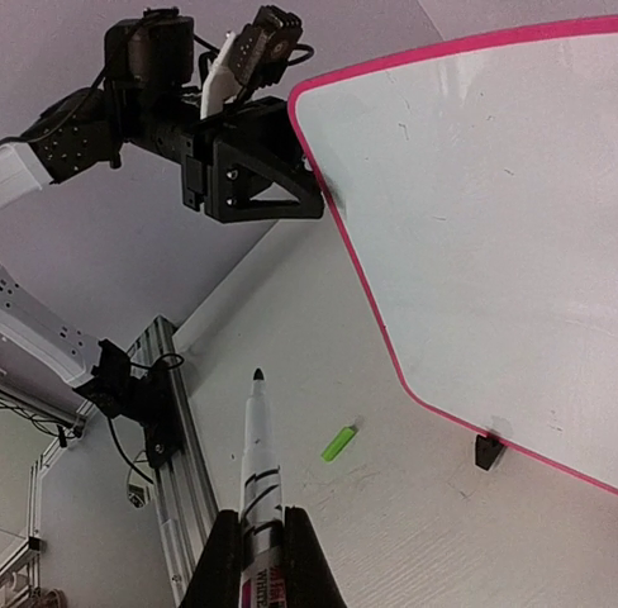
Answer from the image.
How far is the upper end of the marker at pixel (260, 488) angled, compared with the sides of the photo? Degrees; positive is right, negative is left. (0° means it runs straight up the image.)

-1

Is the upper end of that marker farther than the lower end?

Yes.

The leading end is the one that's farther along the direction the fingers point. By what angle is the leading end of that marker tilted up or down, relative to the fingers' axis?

4 degrees up.

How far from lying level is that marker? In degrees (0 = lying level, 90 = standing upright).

12 degrees.

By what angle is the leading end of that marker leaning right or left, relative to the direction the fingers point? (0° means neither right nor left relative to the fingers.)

1 degree left.

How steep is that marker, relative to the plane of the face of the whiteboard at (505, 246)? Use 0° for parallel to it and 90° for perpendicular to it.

34 degrees.

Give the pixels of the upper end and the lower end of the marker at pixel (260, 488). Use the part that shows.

(258, 369) and (264, 607)

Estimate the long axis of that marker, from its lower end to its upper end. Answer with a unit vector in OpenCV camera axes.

[-0.11, -0.51, 0.85]

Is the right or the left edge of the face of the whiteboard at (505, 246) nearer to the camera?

Right.

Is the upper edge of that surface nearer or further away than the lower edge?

Nearer.

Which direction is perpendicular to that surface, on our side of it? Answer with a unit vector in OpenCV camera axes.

[-0.68, 0.62, -0.38]

